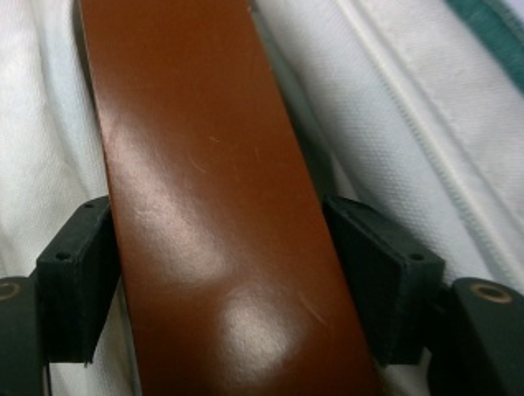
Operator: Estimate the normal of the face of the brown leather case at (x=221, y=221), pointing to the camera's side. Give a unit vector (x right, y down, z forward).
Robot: x=0.23, y=-0.26, z=-0.94
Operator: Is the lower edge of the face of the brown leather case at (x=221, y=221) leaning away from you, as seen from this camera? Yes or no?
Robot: No
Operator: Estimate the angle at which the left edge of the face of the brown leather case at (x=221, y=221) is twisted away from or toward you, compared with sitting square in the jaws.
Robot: Toward by 2 degrees
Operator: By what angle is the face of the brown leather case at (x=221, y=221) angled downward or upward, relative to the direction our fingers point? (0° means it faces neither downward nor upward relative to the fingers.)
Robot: Up by 33 degrees
